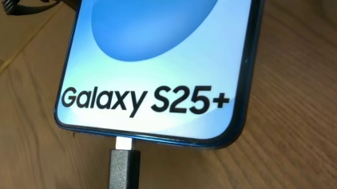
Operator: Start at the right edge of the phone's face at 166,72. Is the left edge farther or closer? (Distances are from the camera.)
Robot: Farther
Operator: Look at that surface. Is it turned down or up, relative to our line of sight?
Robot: Up
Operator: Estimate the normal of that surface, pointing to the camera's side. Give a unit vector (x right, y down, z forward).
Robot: [-0.33, -0.34, -0.88]
